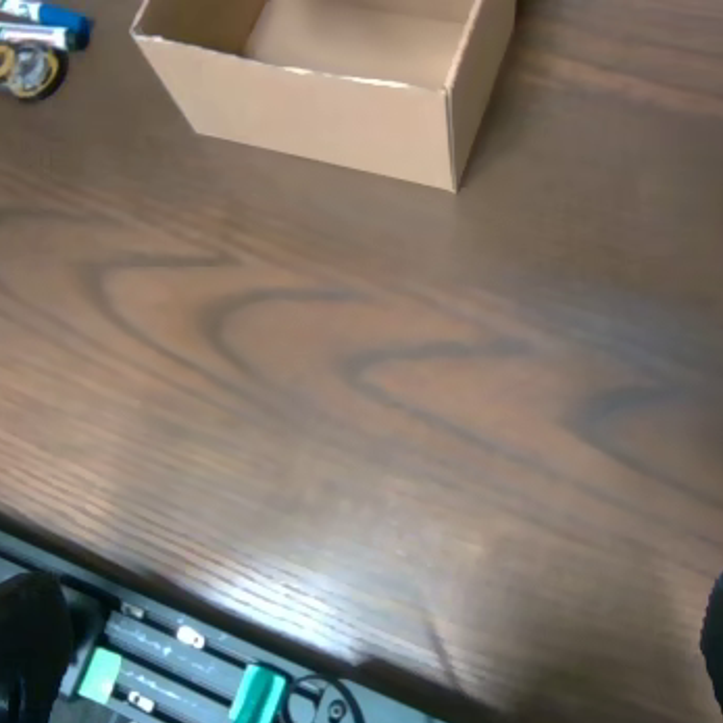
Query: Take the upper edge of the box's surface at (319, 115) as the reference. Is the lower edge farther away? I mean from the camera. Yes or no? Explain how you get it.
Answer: Normal (right, down, forward): (-0.31, 0.93, -0.19)
Result: yes
